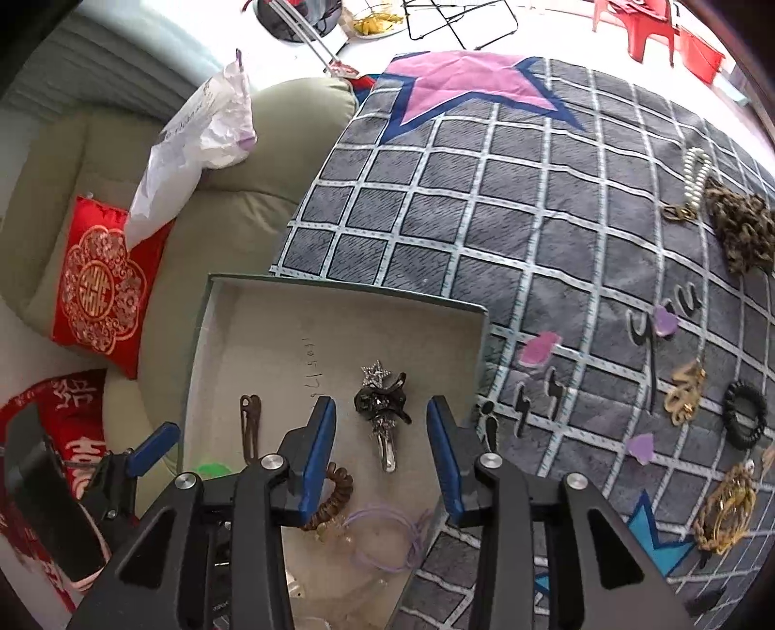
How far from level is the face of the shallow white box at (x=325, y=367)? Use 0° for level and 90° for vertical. 3°.
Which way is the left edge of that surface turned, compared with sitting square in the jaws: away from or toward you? Away.
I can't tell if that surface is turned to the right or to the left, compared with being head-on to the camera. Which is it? Left.
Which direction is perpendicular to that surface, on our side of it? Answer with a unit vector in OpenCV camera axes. (-0.39, -0.19, -0.90)
